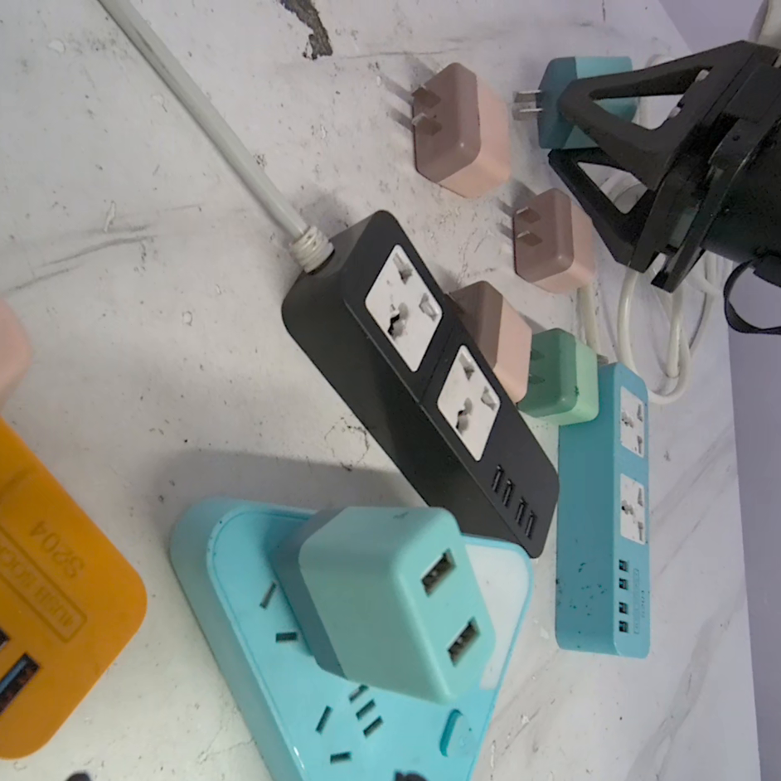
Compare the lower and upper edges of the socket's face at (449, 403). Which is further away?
Upper.

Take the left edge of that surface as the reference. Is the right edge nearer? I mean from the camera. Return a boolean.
False

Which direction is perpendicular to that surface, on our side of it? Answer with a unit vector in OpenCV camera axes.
x=0.75, y=-0.20, z=-0.63

